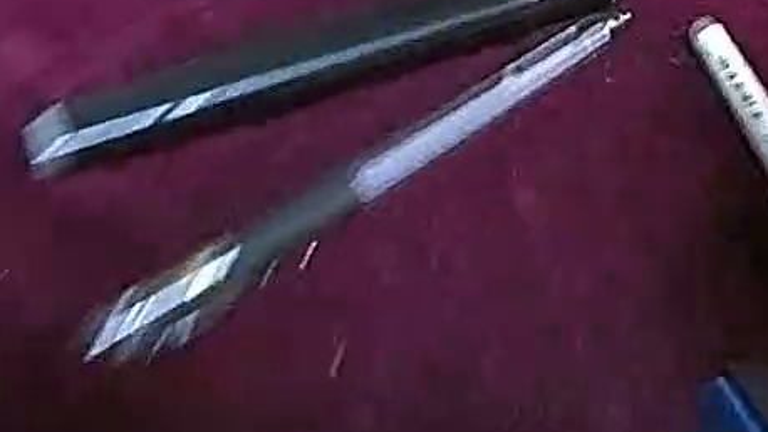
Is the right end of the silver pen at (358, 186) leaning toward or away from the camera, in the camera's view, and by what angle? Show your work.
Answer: Ends: right (624, 9); left (87, 357)
Axis, left to right (right, down, forward): (0.78, -0.52, 0.35)
Result: away from the camera by 22°
